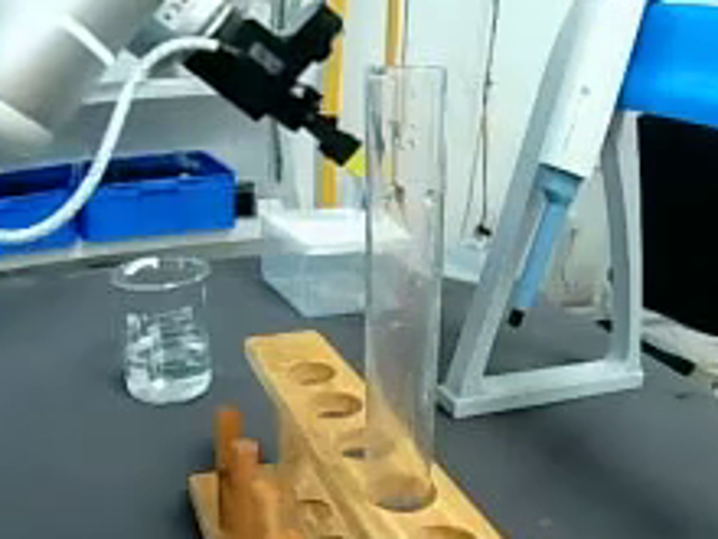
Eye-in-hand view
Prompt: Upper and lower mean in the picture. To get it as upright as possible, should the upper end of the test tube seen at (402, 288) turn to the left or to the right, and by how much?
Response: Turn it to the right by 2 degrees

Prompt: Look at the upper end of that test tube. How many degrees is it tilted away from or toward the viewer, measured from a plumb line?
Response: Away from the viewer by 1 degree

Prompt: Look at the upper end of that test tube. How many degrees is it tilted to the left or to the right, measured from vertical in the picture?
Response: To the right by 1 degree

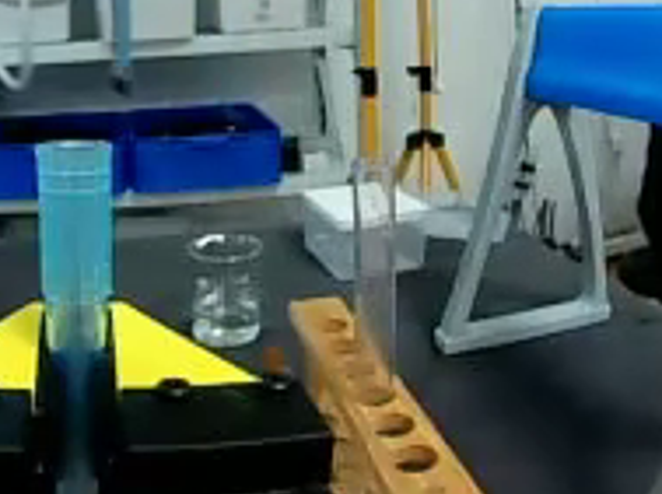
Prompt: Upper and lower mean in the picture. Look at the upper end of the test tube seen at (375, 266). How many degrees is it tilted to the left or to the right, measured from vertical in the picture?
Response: To the left by 2 degrees

